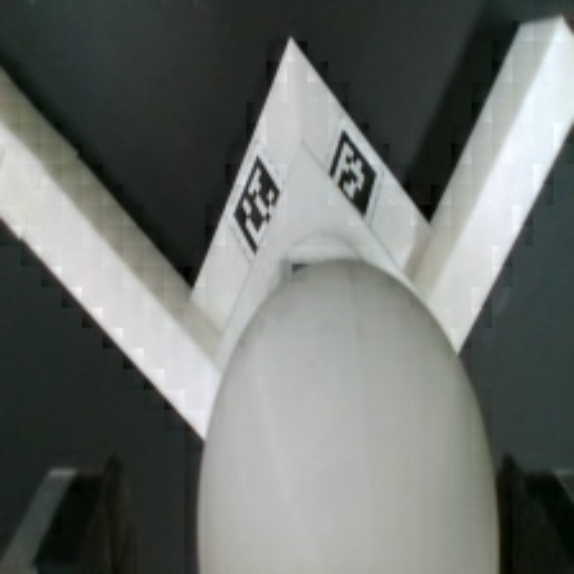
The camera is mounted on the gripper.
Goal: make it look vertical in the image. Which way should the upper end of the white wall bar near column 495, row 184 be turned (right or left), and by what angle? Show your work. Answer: Ends: upper column 563, row 20; lower column 435, row 324
Result: turn it left by 23°
